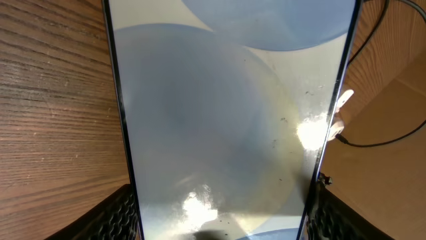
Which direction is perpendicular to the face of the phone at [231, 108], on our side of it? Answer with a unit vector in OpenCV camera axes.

[-0.04, 0.37, -0.93]

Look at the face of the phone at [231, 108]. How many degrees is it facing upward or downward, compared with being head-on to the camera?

Downward by 19 degrees.

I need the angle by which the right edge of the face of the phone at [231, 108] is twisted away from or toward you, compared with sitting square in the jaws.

Toward me by 2 degrees.

